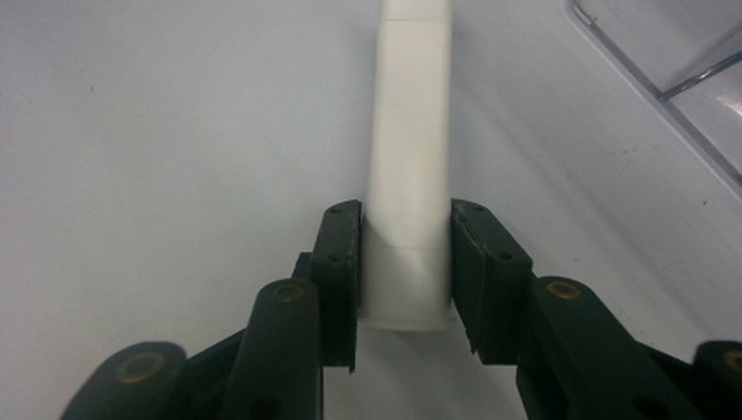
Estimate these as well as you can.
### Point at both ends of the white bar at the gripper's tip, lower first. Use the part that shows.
(404, 329) and (410, 0)

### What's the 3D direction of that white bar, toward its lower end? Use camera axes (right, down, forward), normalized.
(-0.02, 1.00, -0.04)

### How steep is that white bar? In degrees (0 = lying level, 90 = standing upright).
2 deg

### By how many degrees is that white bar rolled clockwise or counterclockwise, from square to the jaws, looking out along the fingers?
1 deg CW

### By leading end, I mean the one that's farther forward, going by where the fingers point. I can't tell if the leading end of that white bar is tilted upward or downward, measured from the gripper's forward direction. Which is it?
up

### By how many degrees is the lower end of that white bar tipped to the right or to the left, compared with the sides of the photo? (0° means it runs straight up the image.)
1 deg left

